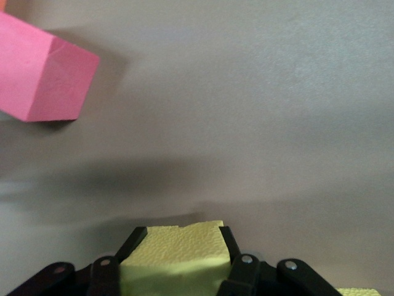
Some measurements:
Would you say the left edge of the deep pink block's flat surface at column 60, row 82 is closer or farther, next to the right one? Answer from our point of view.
Closer
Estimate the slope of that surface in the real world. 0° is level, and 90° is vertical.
87 deg
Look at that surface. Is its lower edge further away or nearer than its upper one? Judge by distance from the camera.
Further away
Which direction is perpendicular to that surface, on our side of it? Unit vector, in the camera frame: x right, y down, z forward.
(0.91, 0.42, 0.01)
